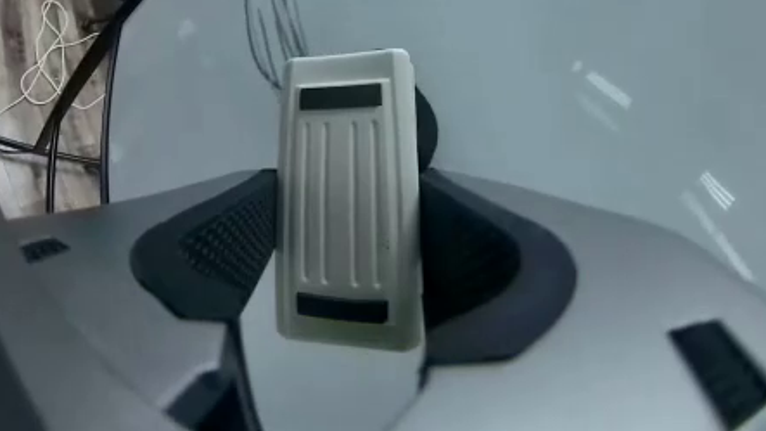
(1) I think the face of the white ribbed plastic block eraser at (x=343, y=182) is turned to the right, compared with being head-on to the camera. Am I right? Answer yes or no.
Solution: No
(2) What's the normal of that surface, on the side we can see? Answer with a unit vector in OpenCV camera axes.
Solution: (-0.12, 0.13, -0.98)
